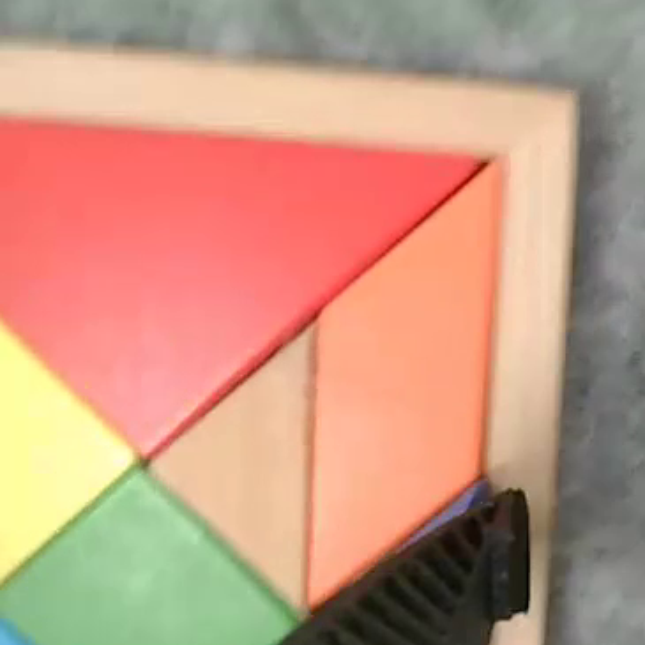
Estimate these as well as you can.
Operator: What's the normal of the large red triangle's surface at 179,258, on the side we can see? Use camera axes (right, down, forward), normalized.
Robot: [-0.31, 0.06, -0.95]
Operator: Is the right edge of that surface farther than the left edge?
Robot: No.
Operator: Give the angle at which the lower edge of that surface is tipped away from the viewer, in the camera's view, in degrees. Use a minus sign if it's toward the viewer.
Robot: 0
